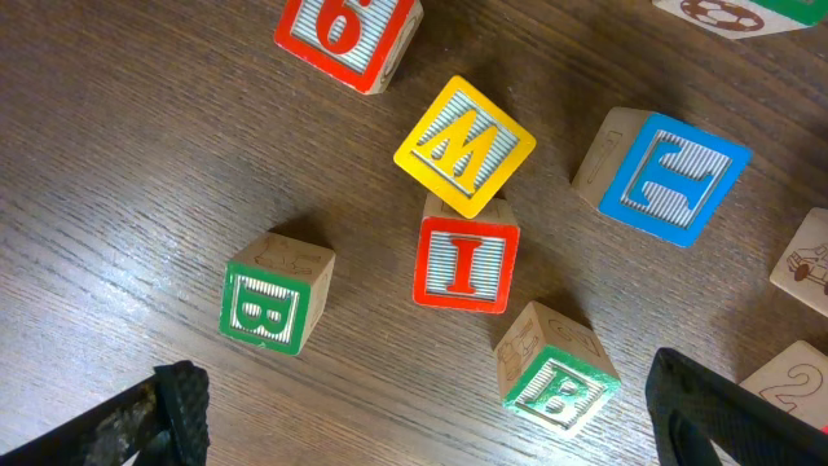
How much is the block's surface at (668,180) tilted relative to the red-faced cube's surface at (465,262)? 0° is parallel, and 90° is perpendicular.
2 deg
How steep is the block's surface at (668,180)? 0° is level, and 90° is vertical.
0 deg
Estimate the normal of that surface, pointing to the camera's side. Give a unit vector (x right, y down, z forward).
x=-0.10, y=0.34, z=-0.94
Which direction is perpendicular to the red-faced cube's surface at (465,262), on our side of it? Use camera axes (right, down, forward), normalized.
x=-0.07, y=0.35, z=-0.94
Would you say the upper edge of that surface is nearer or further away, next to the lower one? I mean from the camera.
nearer
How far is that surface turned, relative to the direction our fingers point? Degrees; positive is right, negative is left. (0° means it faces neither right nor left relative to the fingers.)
-4
